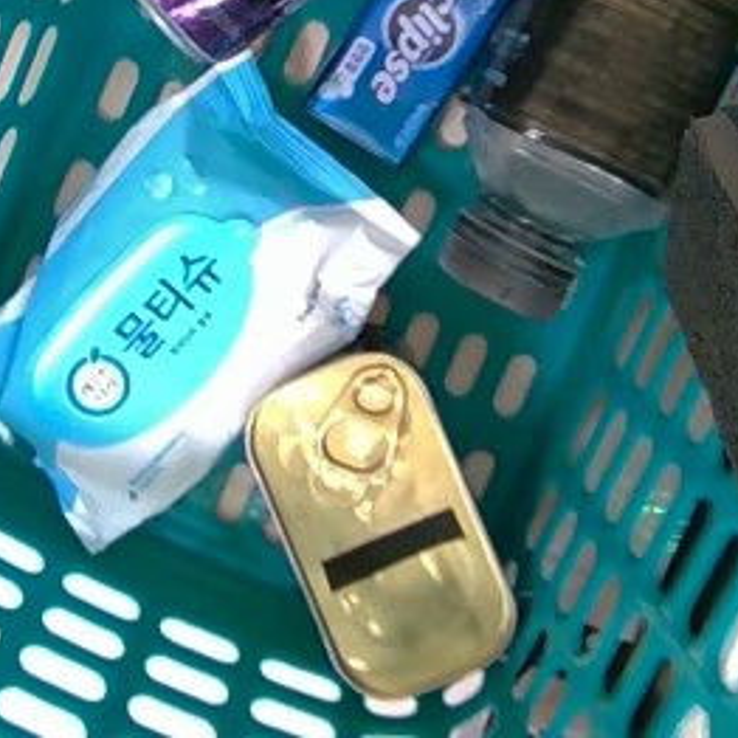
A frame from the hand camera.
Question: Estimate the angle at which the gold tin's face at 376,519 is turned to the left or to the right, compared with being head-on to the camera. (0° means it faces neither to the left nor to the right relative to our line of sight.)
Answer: right by 2°

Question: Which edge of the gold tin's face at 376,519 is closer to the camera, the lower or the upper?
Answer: upper

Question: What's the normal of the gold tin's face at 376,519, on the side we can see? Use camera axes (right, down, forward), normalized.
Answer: x=0.02, y=0.28, z=-0.96

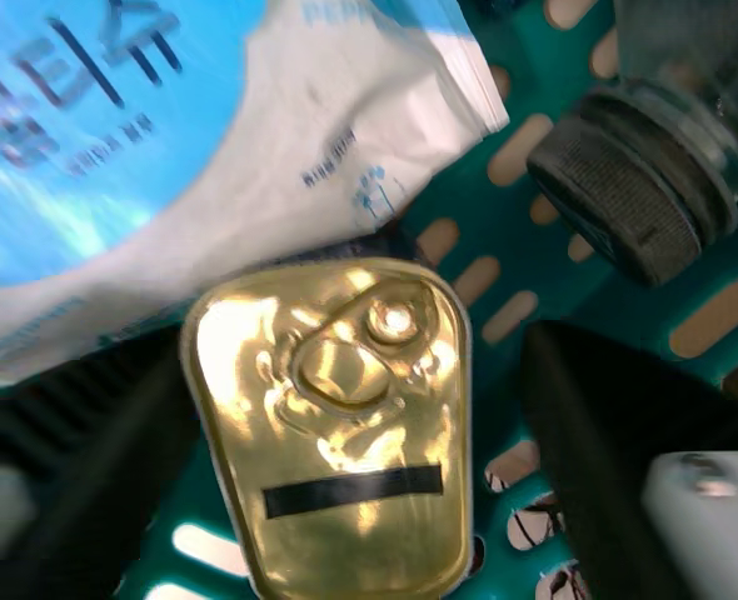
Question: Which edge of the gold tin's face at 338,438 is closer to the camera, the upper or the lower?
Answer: upper

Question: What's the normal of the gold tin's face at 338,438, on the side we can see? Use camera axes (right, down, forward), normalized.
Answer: x=0.05, y=0.41, z=-0.91

